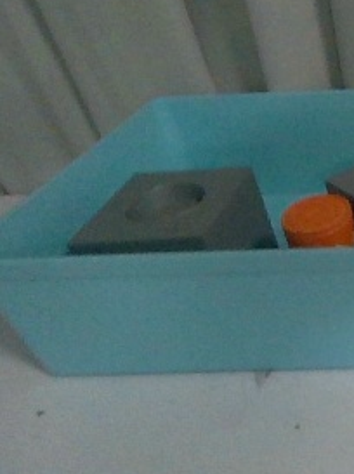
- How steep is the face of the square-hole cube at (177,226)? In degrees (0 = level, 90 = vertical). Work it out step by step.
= Normal (right, down, forward): (-0.32, -0.81, -0.49)
Up: (-0.29, -0.81, -0.50)
Result: 2 degrees.
